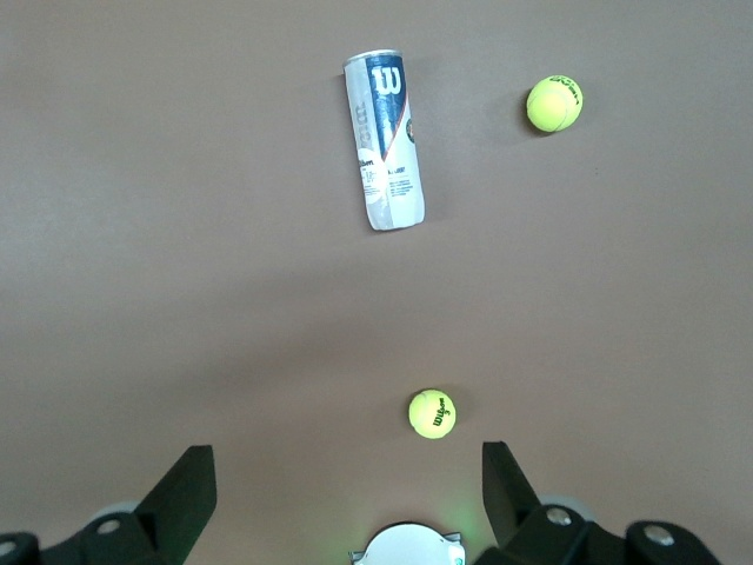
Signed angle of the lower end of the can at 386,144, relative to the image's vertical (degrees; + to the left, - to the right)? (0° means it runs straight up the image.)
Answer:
-10
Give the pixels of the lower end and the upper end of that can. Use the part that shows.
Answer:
401,227 and 370,51
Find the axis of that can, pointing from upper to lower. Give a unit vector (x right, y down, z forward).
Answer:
[0.19, 0.96, 0.21]
